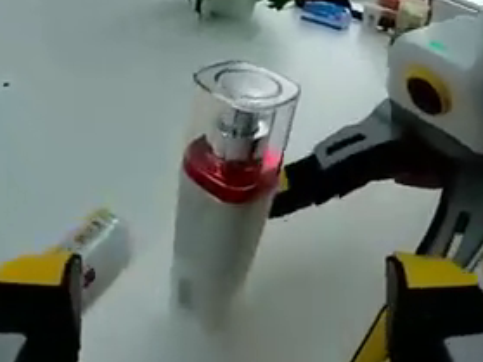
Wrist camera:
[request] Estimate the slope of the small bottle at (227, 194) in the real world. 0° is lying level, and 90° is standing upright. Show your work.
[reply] Ends: upper (257, 65); lower (196, 322)
Axis, lower to upper (right, down, forward): [0.20, -0.81, -0.54]
Up: [0.18, -0.77, -0.62]
Result: 85 deg
